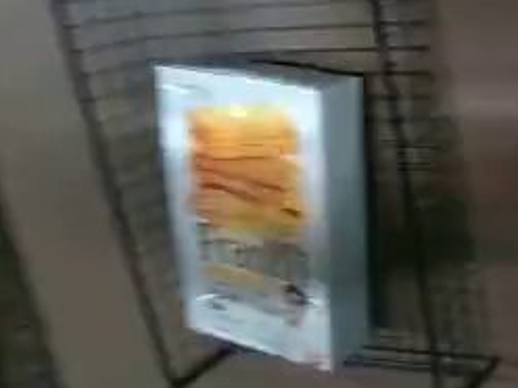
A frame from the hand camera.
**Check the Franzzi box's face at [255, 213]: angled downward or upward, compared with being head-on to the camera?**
down

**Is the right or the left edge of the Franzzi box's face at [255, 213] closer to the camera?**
right

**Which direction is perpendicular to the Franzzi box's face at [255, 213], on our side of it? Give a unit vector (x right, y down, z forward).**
x=-0.62, y=0.33, z=-0.71

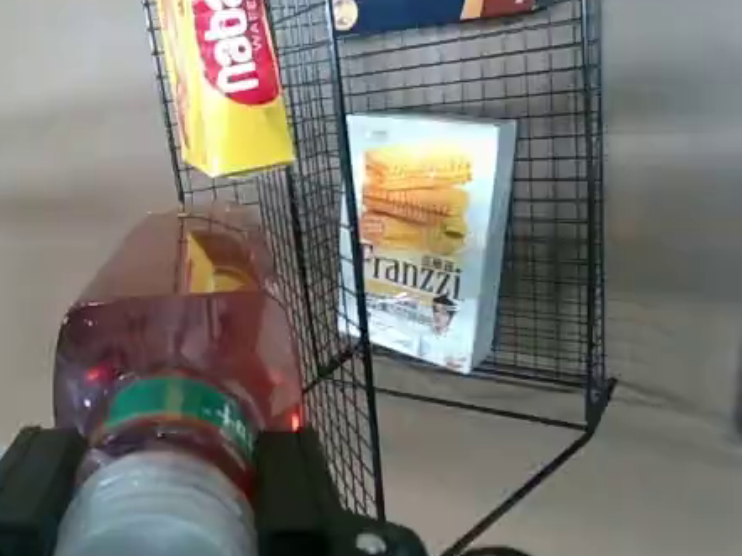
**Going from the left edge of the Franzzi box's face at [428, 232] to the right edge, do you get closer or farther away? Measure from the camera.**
closer

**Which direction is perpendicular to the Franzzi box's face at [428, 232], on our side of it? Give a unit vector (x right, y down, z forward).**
x=-0.45, y=0.31, z=-0.84

